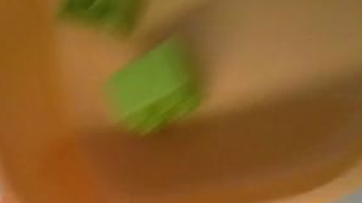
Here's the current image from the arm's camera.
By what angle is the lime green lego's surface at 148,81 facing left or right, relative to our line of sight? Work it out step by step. Normal (right, down, forward): [-0.28, -0.18, -0.94]
Result: 20 deg left.
